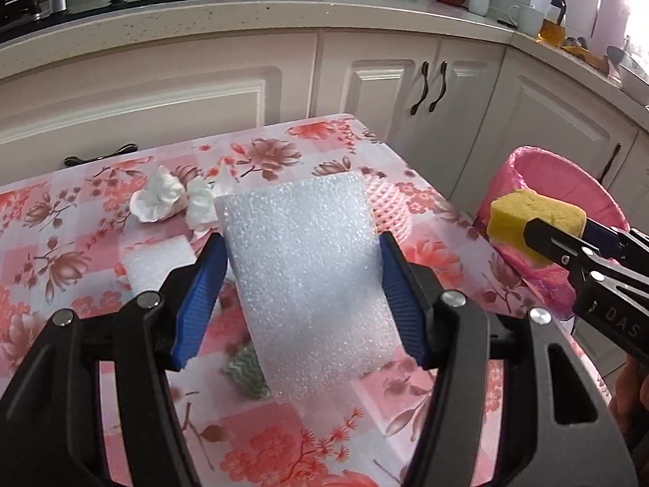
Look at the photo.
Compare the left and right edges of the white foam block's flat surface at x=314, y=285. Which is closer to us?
The left edge
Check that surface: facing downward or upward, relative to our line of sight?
Downward
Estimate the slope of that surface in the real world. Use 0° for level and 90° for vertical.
44°
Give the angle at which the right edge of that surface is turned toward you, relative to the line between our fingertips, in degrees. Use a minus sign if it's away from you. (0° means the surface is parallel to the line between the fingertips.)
-10
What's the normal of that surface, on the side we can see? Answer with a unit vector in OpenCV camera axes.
x=0.26, y=0.10, z=-0.96
